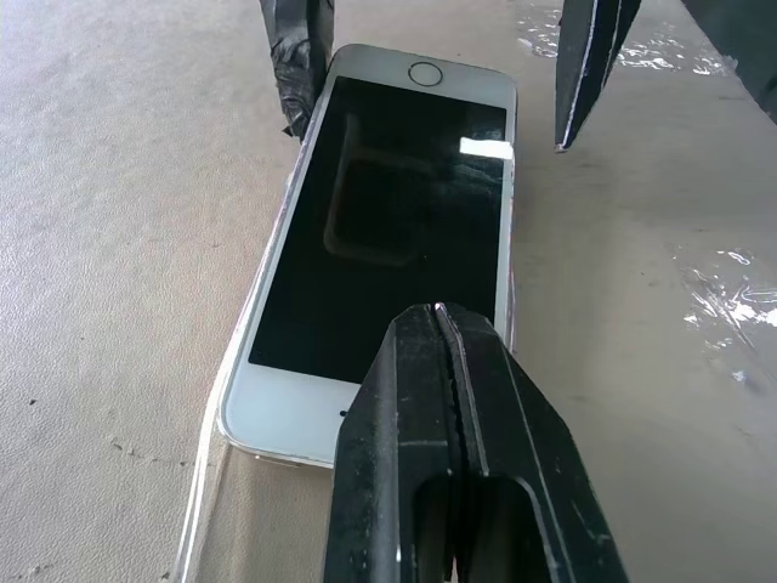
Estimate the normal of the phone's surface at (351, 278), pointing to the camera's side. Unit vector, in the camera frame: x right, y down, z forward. (0.12, -0.48, -0.87)
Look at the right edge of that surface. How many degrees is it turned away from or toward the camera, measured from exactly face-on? 4 degrees away.
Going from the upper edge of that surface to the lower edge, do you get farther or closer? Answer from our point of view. Closer.
